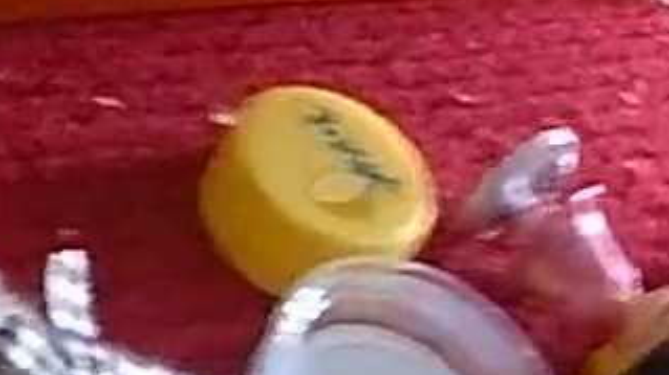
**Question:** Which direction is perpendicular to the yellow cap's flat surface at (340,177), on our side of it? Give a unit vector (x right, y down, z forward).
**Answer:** x=0.39, y=-0.64, z=-0.66

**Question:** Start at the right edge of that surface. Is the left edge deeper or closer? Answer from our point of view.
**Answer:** closer

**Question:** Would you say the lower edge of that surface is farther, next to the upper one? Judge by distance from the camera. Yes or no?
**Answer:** no

